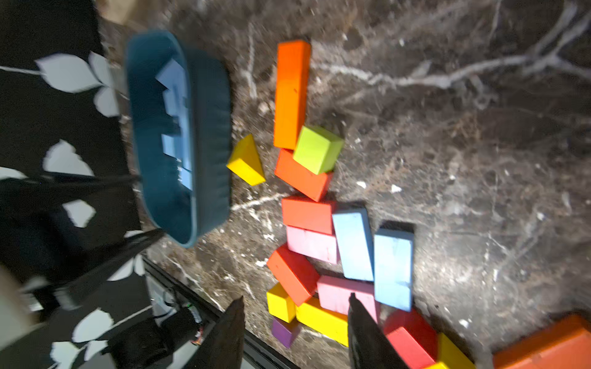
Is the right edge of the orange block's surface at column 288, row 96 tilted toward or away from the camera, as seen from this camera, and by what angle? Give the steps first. Normal (right, down, forward): (-0.58, 0.19, -0.79)
Result: 37° toward
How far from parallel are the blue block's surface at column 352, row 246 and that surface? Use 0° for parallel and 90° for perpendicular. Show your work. Normal (right, down, forward): (-0.57, 0.19, -0.80)
Other normal: (-0.58, 0.19, -0.79)
Result: 1°
